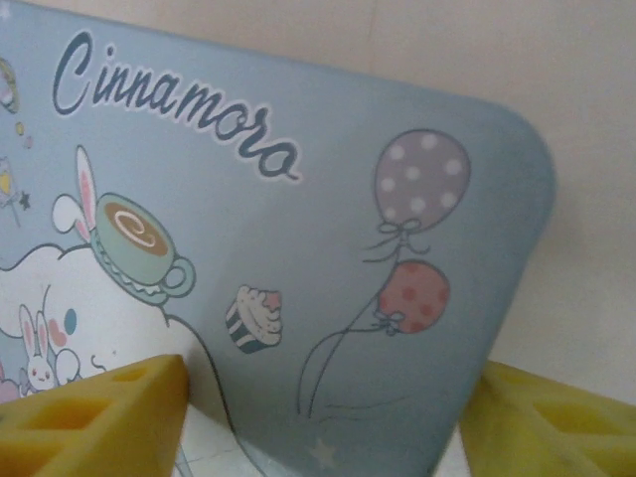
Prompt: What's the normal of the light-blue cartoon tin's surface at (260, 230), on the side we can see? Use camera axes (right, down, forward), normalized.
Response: x=-0.44, y=0.08, z=-0.89

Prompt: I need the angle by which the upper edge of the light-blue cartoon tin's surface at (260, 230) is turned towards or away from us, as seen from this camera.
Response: towards us by 4°

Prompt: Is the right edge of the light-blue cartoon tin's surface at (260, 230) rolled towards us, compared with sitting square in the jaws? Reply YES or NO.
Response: YES

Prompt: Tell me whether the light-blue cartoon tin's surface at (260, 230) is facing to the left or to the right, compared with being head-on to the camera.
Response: to the left

